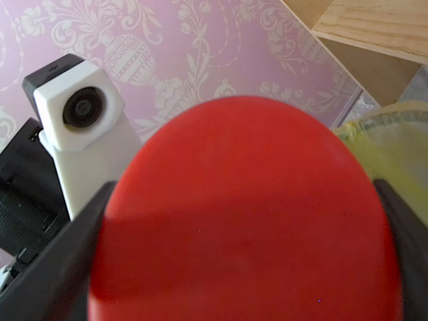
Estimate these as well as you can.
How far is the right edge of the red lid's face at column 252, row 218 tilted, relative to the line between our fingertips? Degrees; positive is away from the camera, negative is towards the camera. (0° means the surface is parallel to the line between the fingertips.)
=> 1
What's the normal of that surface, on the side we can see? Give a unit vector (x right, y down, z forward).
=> (-0.04, -0.17, -0.98)
